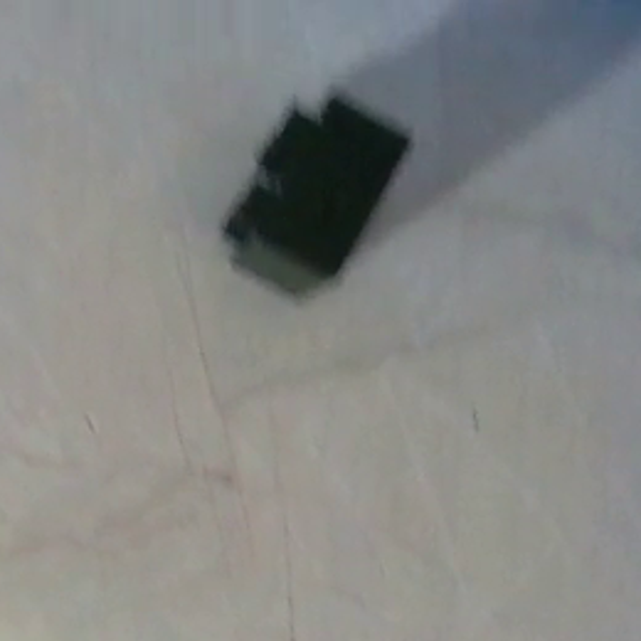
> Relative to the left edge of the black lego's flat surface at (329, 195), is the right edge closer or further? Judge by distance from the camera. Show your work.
Normal (right, down, forward): [0.27, -0.10, -0.96]
Result: further
